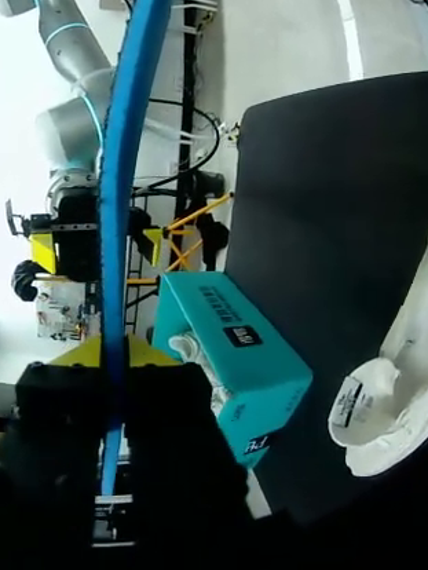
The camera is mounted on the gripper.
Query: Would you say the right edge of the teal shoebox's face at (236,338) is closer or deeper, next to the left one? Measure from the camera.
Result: Deeper
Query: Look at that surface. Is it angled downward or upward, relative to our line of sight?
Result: Upward
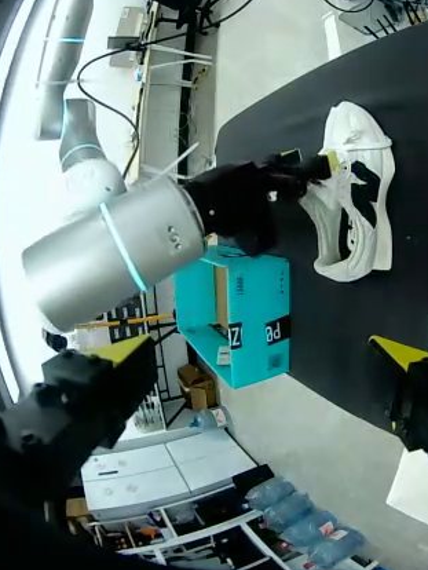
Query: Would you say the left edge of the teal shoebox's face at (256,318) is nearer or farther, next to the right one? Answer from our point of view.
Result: Nearer
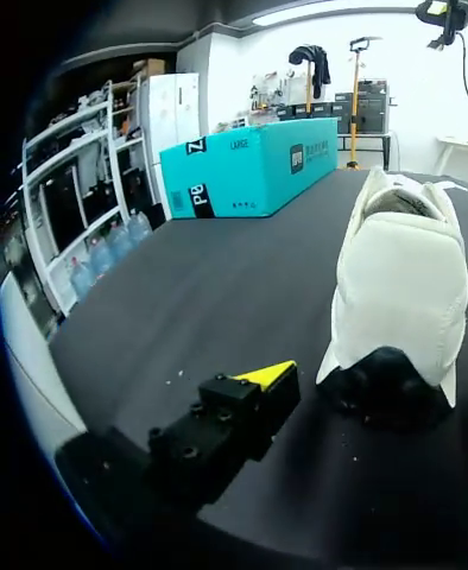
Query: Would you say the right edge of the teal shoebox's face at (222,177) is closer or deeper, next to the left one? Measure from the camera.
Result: Closer
